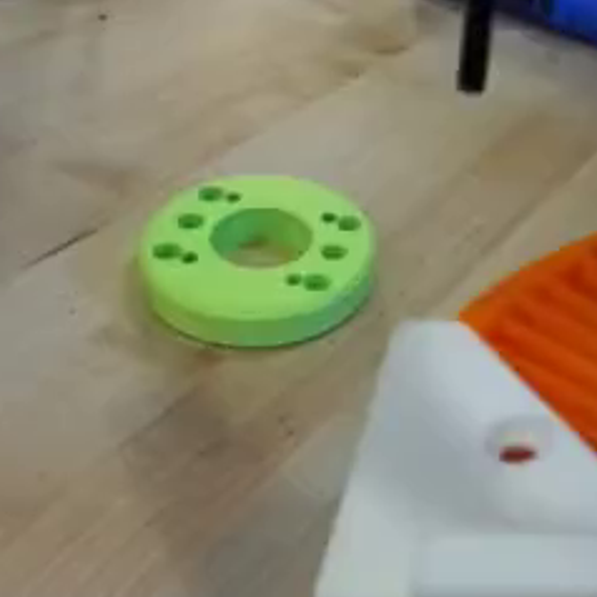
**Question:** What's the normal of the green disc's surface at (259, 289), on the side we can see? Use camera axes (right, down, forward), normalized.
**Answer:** (0.00, -0.71, -0.70)

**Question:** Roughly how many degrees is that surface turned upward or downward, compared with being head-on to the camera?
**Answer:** 46° upward

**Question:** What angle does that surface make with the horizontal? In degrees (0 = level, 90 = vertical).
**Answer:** 1°

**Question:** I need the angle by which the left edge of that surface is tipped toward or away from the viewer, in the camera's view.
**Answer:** 2° away from the viewer

